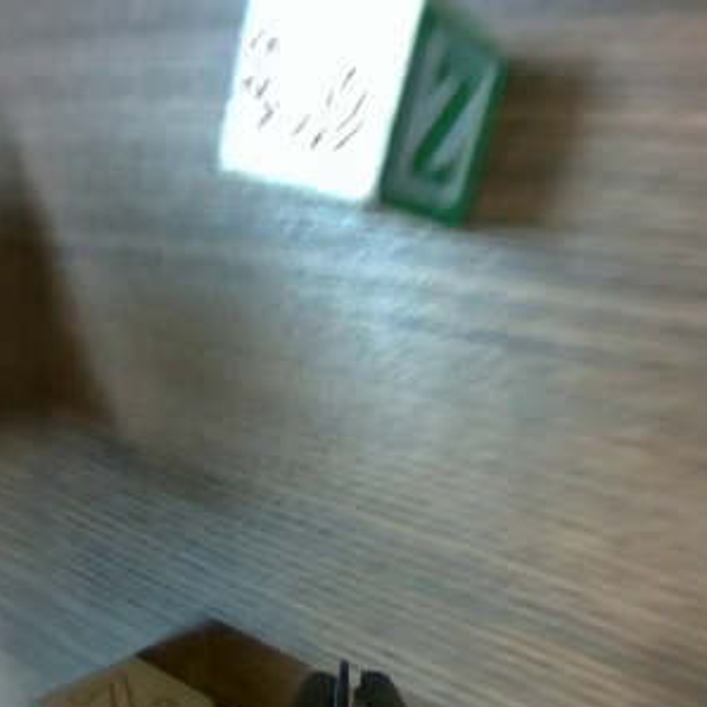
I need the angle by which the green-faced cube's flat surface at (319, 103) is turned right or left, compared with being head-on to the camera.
left by 35°
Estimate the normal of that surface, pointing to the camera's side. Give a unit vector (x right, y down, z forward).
[-0.52, 0.02, -0.85]
